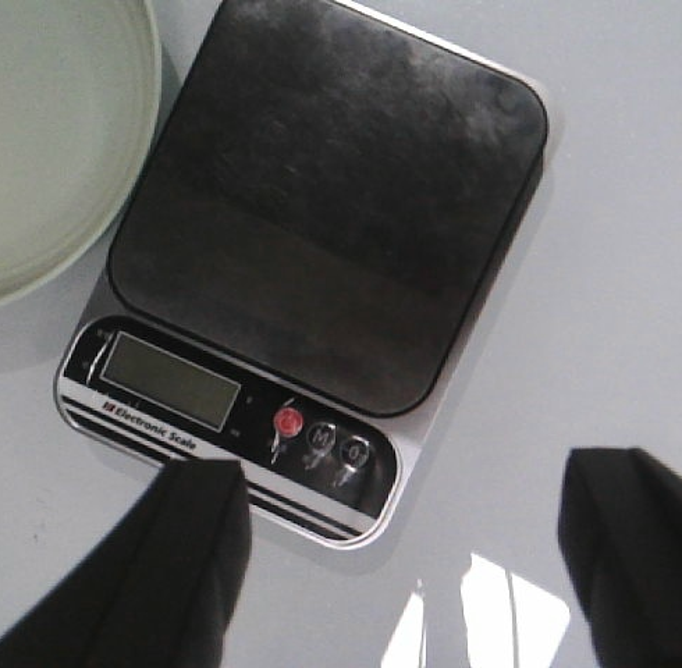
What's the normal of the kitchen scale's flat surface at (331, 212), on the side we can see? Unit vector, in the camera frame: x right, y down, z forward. x=-0.11, y=-0.01, z=-0.99
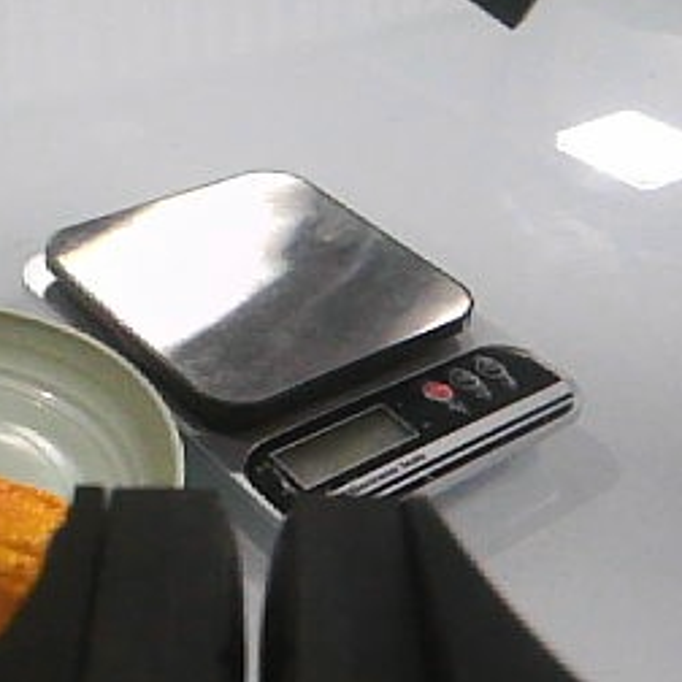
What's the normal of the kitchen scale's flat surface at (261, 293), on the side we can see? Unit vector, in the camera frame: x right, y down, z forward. x=0.11, y=-0.81, z=-0.57
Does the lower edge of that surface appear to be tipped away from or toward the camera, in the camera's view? Toward the camera.
